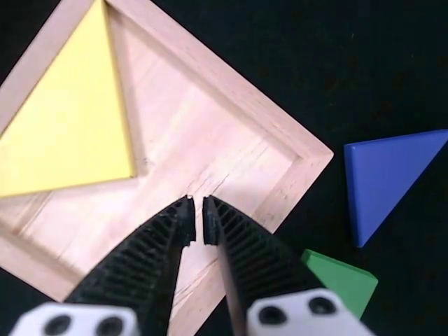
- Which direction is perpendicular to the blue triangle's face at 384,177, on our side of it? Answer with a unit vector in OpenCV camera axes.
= (0.11, 0.14, -0.98)
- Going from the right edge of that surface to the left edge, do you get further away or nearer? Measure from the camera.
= nearer
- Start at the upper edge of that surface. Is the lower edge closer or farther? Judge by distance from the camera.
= farther
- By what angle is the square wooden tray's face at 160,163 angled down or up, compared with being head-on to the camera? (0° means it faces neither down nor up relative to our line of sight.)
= 7° down
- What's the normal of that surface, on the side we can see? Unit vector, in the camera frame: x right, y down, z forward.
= (0.12, 0.14, -0.98)
